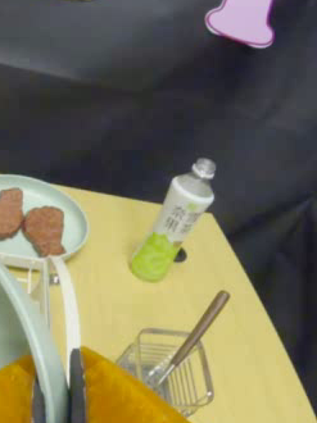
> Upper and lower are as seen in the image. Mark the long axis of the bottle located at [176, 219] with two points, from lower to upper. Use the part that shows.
[142, 278] and [208, 159]
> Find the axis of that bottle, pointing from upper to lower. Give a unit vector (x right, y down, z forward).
(-0.37, 0.82, 0.44)
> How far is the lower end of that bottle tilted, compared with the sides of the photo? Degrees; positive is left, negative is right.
29
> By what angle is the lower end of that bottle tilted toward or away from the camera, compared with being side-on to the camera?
27 degrees away from the camera
